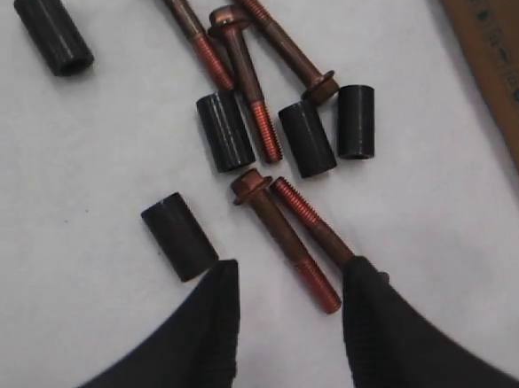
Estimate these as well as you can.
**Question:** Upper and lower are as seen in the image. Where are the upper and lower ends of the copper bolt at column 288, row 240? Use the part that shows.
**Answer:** column 242, row 175 and column 336, row 310

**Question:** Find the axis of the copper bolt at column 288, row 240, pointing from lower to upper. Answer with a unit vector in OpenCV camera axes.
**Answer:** [-0.57, -0.81, -0.13]

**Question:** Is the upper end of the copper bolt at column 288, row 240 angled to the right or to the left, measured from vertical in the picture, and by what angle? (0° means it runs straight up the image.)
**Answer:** 35° to the left

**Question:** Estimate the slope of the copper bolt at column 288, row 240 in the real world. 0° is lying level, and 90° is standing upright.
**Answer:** 5°

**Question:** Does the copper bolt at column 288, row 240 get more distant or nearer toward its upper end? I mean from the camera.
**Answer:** Nearer

